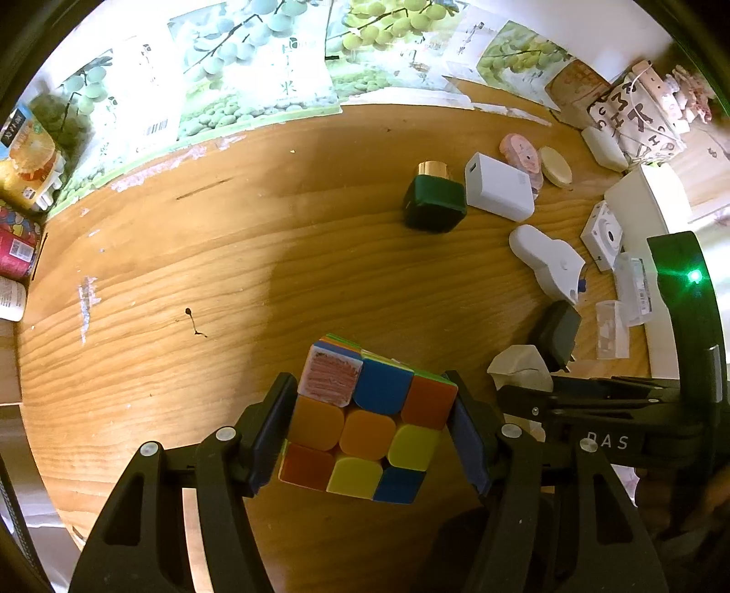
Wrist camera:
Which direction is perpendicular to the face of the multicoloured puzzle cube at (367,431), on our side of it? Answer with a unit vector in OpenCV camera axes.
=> (0.12, -0.07, -0.99)
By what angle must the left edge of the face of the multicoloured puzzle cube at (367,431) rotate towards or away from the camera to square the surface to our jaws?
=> turn it 6° away from the camera
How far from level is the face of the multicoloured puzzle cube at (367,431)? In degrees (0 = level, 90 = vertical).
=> 8°
